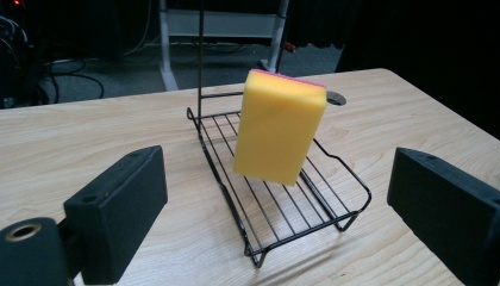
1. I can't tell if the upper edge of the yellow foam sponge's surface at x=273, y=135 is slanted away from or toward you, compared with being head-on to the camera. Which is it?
Toward me
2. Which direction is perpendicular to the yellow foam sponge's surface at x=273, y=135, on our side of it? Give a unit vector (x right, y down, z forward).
(-0.14, 0.63, -0.77)
